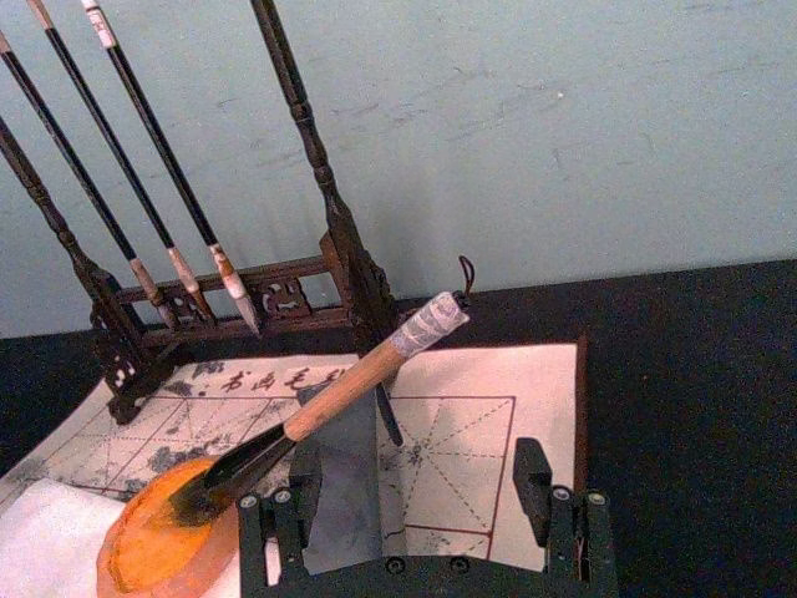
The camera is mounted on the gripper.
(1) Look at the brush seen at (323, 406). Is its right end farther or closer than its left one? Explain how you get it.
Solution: Ends: right (463, 298); left (158, 533)
Axis, left to right (right, down, forward): x=0.65, y=-0.55, z=-0.53
Result: closer
